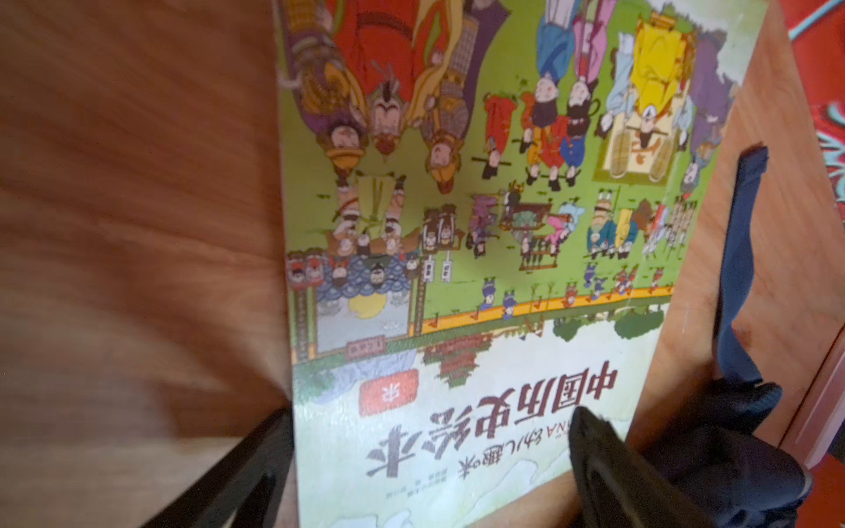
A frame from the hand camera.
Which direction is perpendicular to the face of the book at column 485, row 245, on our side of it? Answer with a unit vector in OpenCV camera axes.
x=0.40, y=0.33, z=-0.86
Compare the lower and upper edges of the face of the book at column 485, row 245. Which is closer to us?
upper
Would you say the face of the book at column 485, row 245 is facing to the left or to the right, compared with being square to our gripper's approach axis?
right
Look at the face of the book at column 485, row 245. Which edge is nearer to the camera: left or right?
left
